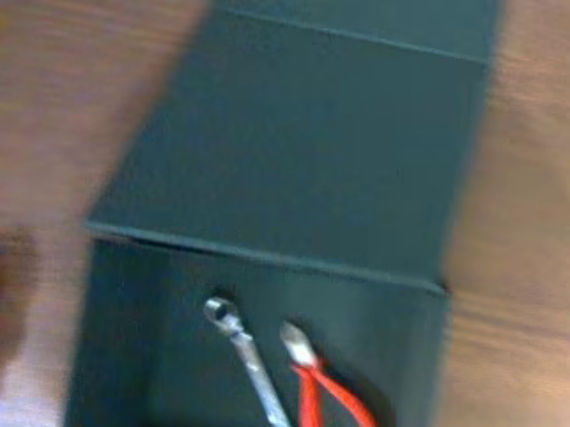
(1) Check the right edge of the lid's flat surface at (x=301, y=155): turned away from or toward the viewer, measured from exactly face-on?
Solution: Toward
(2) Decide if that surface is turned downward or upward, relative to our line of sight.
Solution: Up
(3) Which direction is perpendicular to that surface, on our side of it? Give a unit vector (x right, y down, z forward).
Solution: [-0.25, -0.59, -0.77]
